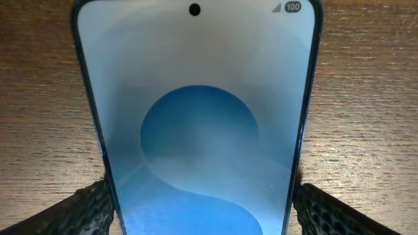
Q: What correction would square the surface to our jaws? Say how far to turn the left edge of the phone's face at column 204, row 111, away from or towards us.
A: Turn it 2° away from us.
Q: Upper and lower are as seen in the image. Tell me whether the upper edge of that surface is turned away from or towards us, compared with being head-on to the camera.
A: Towards.
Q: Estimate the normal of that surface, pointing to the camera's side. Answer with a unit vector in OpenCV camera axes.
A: (0.02, 0.36, -0.93)
